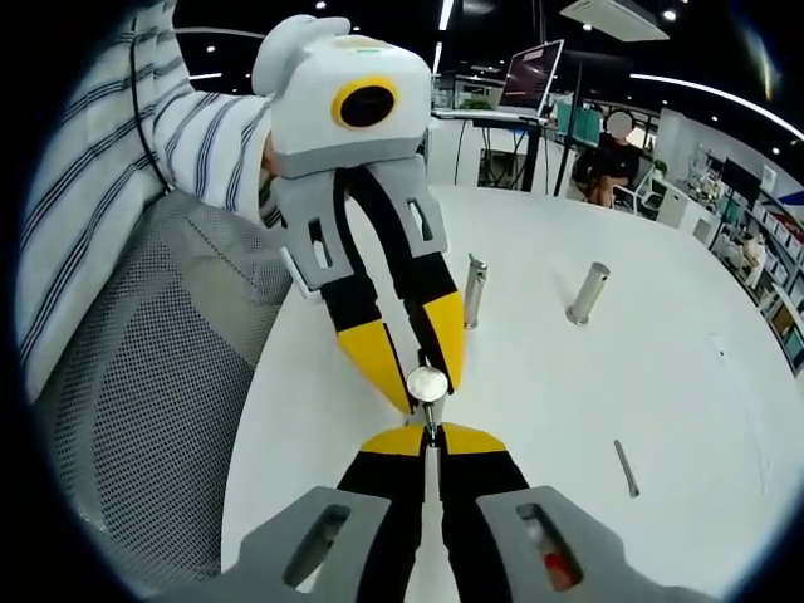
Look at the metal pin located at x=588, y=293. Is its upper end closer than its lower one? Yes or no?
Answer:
Yes.
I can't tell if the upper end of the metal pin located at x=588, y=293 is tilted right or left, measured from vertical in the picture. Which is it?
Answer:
Right.
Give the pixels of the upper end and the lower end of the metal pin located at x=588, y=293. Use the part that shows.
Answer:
x=602, y=264 and x=573, y=322
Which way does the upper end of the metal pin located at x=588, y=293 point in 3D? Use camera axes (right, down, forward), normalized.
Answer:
x=-0.02, y=-0.74, z=-0.67
